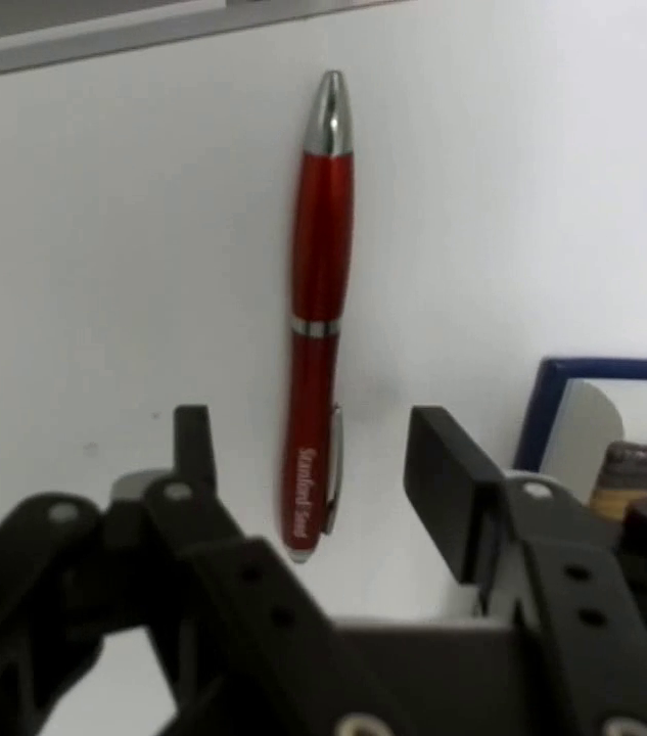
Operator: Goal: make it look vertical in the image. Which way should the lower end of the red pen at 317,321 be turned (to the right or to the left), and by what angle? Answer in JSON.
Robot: {"turn": "right", "degrees": 3}
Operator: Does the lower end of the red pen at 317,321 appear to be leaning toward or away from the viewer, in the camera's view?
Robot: Away.
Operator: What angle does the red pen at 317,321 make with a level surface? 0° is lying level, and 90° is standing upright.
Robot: 2 degrees.
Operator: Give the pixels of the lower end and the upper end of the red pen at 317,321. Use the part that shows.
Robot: 303,560 and 333,71
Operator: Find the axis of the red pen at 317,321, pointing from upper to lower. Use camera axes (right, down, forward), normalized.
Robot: (-0.06, 0.87, 0.49)
